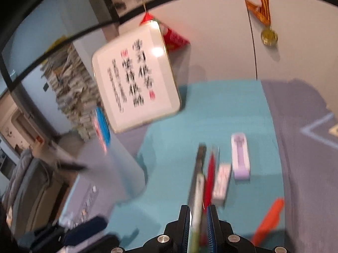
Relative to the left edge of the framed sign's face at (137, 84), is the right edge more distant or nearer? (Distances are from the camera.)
nearer
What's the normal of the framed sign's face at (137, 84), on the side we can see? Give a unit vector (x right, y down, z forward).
[-0.22, 0.24, -0.94]
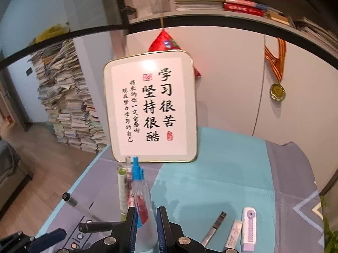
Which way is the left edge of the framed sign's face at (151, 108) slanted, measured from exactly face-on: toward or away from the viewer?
away from the viewer
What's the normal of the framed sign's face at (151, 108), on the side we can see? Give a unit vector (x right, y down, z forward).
[-0.09, 0.11, -0.99]
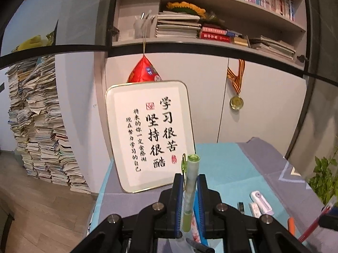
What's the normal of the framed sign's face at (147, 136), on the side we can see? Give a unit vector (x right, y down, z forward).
[0.28, -0.02, -0.96]
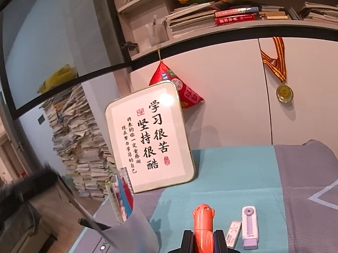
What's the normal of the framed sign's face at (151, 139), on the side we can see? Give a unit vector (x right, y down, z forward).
[-0.27, -0.10, -0.96]
